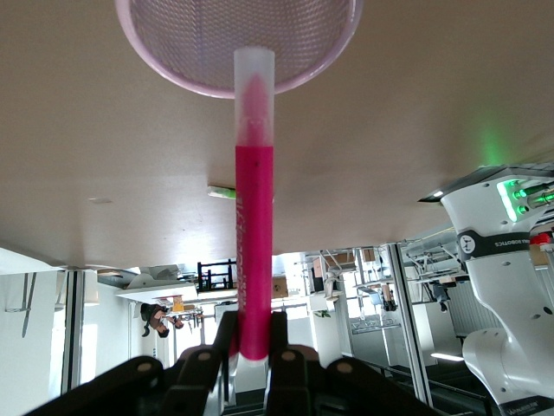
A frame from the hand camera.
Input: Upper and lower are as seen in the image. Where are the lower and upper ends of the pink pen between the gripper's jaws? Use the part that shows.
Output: <254, 361> and <254, 47>
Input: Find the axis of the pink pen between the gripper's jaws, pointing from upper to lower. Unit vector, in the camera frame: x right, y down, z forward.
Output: x=-0.02, y=0.96, z=0.29
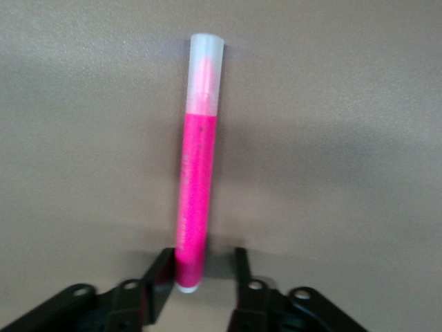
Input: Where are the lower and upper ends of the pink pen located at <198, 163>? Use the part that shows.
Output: <186, 292> and <210, 34>
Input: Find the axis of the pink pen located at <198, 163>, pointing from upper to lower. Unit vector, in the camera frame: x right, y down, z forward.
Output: x=-0.11, y=0.97, z=0.22
